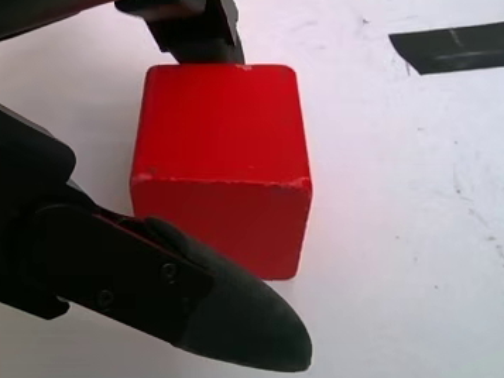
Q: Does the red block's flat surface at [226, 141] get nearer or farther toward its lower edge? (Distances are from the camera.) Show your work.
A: Normal (right, down, forward): (0.11, -0.56, -0.82)
Result: nearer
